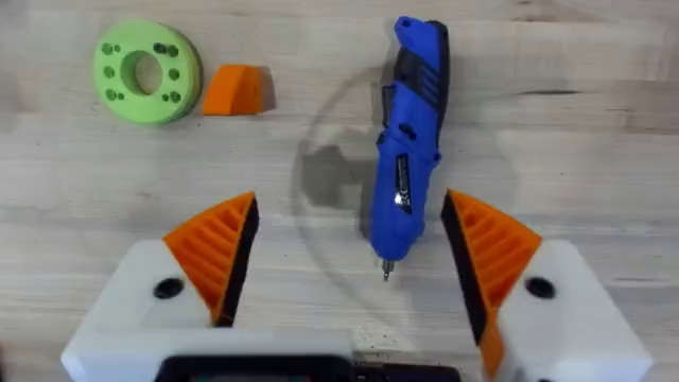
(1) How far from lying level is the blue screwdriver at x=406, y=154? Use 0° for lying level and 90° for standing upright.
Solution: 3°
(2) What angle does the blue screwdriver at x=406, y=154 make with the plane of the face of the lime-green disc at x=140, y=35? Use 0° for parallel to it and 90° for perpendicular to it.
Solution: 3°
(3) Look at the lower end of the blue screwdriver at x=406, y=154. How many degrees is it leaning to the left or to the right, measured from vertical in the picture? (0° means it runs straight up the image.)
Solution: 9° left
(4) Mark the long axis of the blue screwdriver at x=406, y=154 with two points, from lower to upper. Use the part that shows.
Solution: x=385, y=280 and x=428, y=18
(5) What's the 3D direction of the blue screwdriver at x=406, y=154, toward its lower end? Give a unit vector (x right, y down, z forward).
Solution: (-0.14, 0.98, 0.17)
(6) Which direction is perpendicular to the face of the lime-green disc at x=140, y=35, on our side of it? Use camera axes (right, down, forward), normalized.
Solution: (-0.06, 0.21, -0.98)
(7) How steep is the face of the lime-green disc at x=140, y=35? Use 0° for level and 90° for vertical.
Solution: 0°
